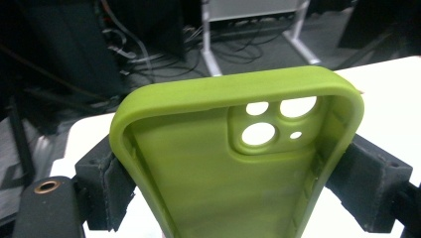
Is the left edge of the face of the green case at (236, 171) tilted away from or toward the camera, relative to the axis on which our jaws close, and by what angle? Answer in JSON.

{"direction": "toward", "degrees": 6}

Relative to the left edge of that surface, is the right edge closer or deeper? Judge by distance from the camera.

deeper

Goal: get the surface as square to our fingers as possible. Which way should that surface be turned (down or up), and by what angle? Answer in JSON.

{"turn": "up", "degrees": 17}

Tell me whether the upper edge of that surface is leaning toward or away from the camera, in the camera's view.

toward

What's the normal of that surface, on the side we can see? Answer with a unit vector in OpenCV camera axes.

x=0.10, y=0.56, z=-0.82

